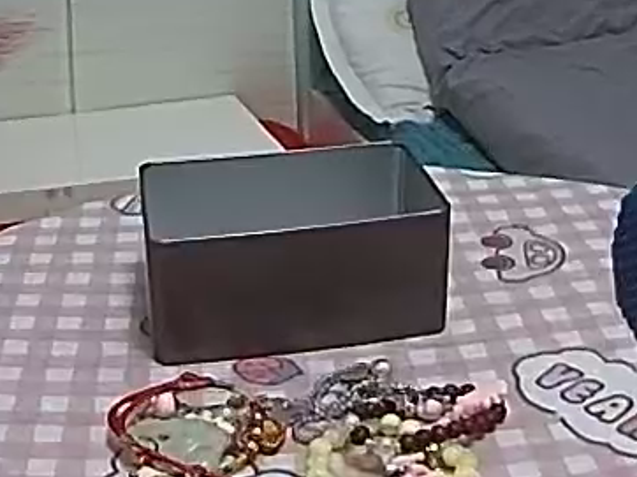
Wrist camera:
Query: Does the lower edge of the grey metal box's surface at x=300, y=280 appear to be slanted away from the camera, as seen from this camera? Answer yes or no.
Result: Yes
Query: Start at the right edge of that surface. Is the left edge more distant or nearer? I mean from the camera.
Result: Nearer
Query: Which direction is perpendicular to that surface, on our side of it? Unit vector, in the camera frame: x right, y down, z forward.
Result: [0.19, 0.43, -0.88]
